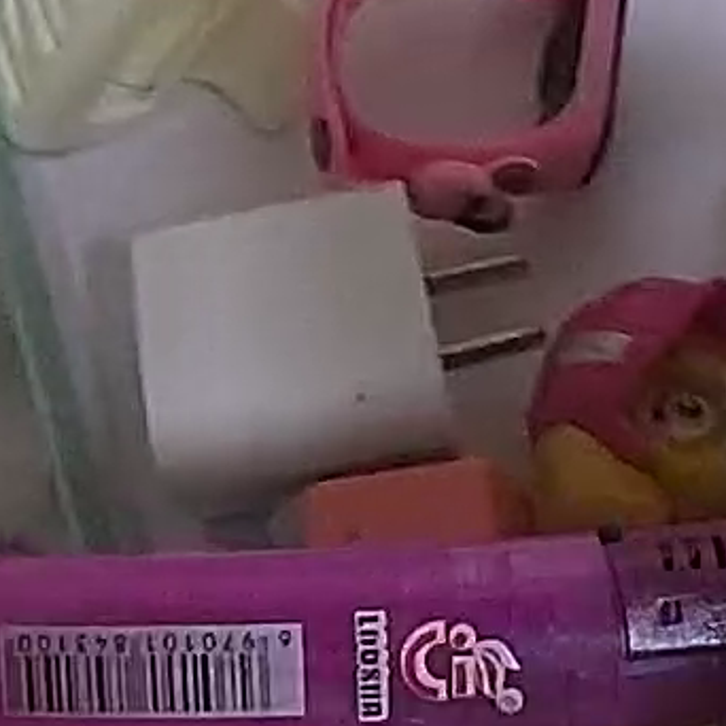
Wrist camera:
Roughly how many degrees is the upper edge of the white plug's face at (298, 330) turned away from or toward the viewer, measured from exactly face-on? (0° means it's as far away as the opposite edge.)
away by 25 deg
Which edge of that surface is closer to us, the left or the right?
right
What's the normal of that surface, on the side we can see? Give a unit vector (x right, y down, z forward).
(-0.12, -0.40, -0.91)
